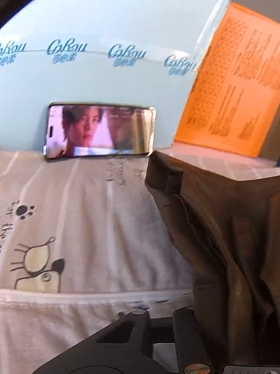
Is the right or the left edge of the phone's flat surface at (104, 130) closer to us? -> Left.
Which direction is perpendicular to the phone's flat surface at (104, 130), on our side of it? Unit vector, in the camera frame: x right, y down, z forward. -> x=0.38, y=0.03, z=-0.93
